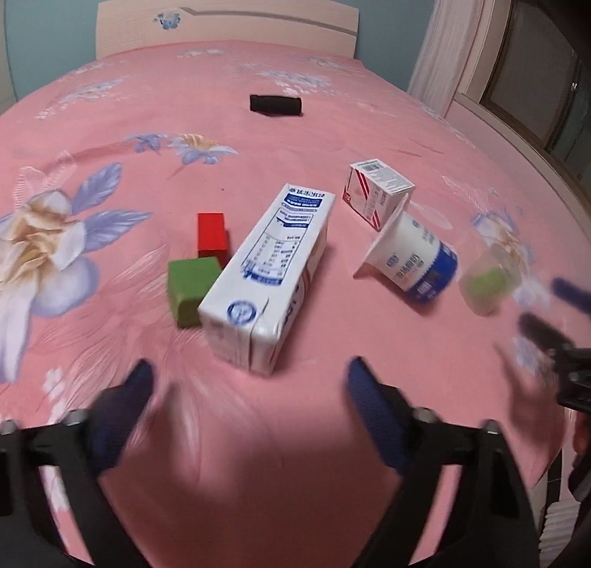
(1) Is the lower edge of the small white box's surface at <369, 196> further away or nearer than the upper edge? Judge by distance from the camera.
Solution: Further away
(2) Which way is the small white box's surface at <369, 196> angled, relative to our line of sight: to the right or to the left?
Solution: Left
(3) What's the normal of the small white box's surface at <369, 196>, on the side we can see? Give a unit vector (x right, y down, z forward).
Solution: (-0.81, 0.39, -0.44)
